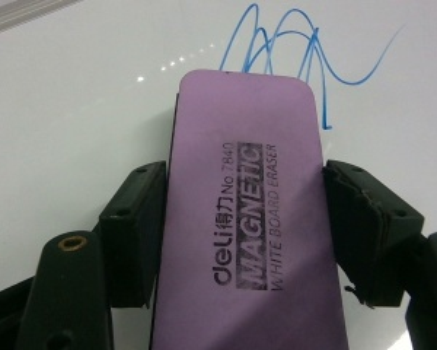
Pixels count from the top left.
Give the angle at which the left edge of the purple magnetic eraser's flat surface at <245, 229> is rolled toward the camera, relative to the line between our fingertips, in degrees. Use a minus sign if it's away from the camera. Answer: 3
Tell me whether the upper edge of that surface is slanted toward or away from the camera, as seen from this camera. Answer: away
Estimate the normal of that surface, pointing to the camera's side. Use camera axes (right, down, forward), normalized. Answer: x=0.07, y=-0.44, z=-0.90
